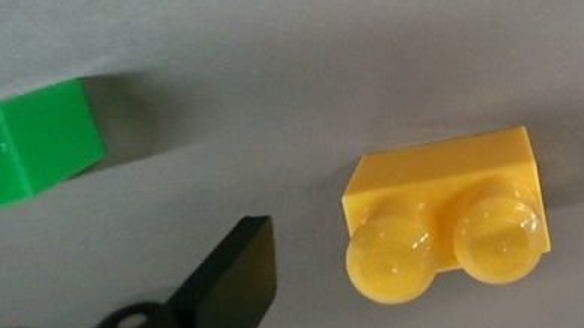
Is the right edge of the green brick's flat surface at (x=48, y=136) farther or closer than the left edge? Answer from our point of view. farther
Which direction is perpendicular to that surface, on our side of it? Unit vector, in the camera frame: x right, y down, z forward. [0.90, -0.23, -0.36]
